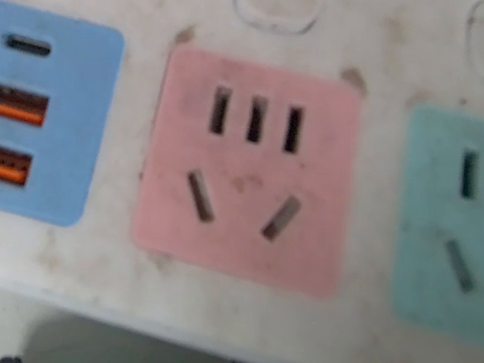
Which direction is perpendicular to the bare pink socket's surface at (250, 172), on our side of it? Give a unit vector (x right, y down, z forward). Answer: [0.22, -0.11, -0.97]
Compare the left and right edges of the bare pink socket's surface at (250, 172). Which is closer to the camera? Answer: Left
